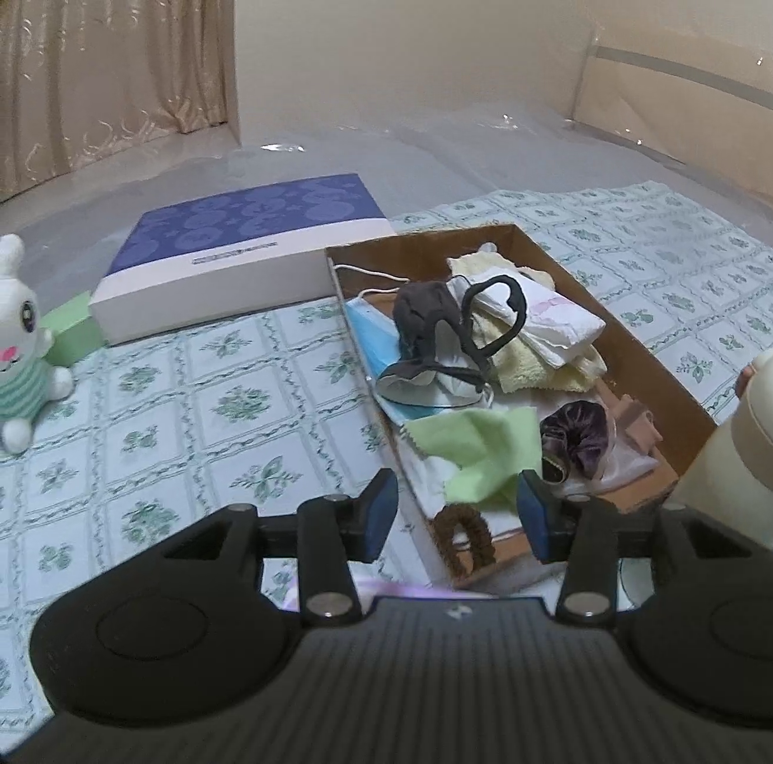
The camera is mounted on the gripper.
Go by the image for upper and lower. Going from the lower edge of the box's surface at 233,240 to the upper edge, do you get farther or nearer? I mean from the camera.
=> farther
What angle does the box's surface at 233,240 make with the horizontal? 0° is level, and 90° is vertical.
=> 1 degree
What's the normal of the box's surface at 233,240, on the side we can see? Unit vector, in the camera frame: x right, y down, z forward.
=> (-0.05, -0.72, -0.69)
